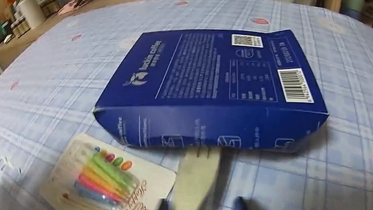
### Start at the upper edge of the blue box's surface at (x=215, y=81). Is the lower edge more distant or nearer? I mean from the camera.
Nearer.

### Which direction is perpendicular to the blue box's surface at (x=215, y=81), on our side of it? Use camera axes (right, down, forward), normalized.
x=-0.12, y=-0.73, z=-0.68

